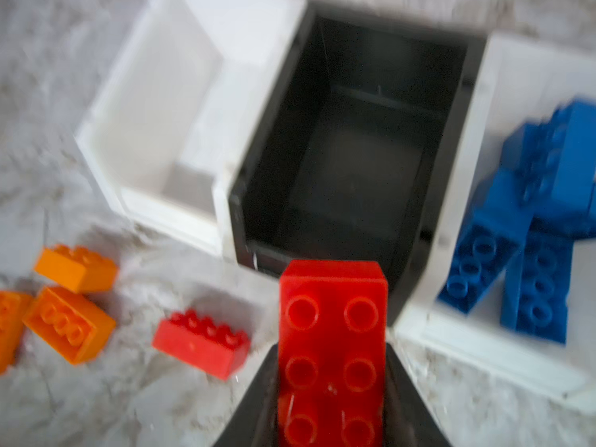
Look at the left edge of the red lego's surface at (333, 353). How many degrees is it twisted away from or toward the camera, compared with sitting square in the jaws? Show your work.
Normal (right, down, forward): x=-0.15, y=0.04, z=-0.99
Line between the fingertips: x=0.99, y=0.00, z=-0.11
Result: Away by 2°

